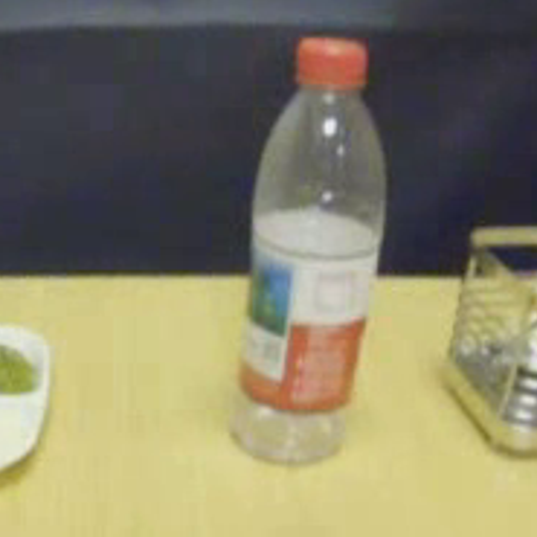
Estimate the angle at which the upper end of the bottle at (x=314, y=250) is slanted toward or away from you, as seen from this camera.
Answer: Toward by 16 degrees
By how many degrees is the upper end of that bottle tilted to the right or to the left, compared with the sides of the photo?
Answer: Right by 7 degrees
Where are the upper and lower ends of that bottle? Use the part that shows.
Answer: (x=332, y=37) and (x=280, y=461)
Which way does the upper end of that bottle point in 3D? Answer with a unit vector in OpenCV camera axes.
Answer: [0.10, -0.95, -0.28]
